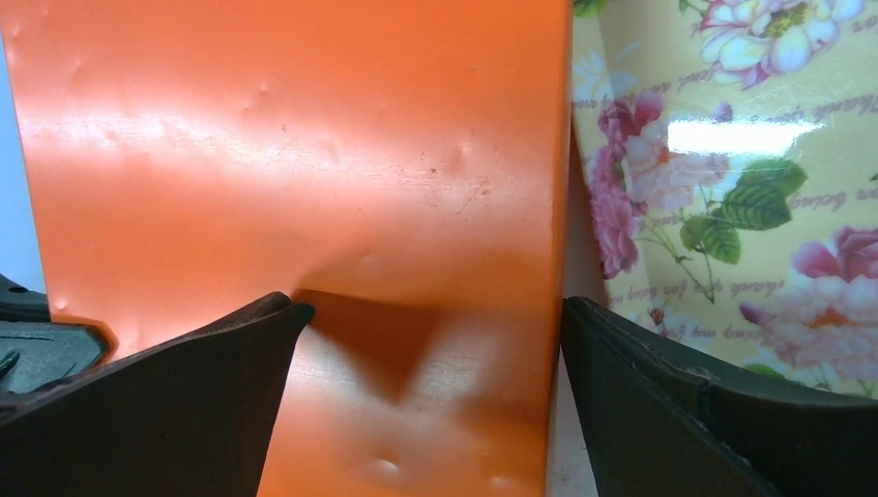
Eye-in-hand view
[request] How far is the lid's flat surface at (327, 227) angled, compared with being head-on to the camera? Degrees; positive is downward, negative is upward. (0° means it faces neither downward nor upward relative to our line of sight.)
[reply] 7
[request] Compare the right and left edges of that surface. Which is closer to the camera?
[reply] Right
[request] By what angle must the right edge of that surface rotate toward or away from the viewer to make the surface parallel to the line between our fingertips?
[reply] Turn it 17° away from the viewer
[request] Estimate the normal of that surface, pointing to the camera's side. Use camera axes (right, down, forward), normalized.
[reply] [-0.28, 0.15, -0.95]
